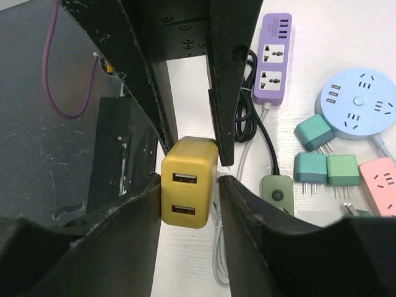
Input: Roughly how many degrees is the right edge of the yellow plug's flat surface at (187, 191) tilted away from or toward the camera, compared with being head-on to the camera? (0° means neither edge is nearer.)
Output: 13° toward
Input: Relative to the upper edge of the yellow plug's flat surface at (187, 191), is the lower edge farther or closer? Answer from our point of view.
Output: farther
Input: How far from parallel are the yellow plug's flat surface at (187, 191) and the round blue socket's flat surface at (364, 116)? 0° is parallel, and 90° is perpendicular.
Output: 27°
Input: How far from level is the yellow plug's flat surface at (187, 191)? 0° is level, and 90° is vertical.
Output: 27°
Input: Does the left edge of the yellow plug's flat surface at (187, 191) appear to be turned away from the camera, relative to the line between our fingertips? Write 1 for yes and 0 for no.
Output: 1
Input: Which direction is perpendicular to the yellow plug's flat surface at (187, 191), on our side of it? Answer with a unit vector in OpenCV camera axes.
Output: (-0.16, 0.27, -0.95)
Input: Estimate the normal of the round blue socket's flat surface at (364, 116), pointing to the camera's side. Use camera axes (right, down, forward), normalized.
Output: (-0.23, -0.18, -0.95)
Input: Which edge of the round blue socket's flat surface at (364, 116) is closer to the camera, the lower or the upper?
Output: lower
